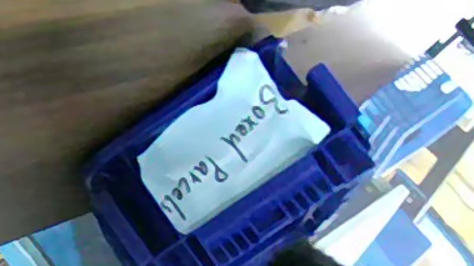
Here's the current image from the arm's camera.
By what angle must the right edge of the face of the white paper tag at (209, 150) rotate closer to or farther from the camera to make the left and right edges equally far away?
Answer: turn it 1° closer to the camera
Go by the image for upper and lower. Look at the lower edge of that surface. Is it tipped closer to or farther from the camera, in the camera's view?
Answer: closer to the camera
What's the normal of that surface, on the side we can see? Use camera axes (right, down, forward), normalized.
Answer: [0.05, -0.19, -0.98]
